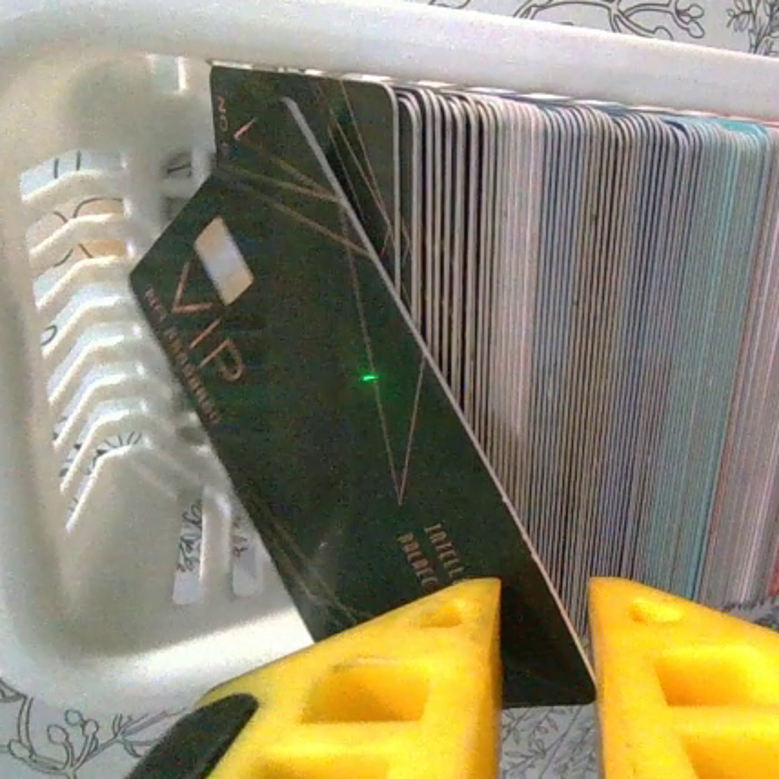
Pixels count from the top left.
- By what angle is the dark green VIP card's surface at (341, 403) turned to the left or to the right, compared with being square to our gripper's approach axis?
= 8 deg left
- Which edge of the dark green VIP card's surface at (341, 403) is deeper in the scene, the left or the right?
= left
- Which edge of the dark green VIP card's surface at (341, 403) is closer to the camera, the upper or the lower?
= upper
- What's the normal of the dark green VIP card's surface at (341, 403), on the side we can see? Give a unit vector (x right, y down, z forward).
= (-0.31, 0.34, -0.89)
